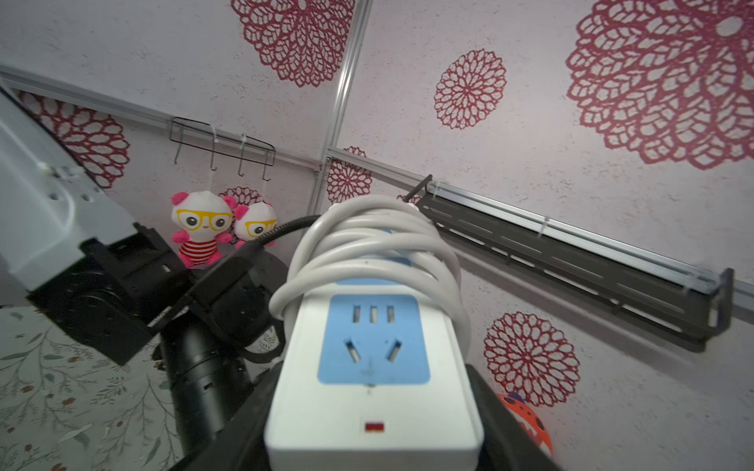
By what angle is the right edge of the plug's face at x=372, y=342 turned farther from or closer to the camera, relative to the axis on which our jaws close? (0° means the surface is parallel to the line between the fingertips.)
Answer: 3° farther
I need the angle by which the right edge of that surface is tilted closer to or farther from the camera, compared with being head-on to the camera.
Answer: 4° farther
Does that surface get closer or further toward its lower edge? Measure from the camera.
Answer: closer
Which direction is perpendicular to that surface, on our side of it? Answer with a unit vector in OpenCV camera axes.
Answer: x=0.07, y=-0.80, z=-0.59
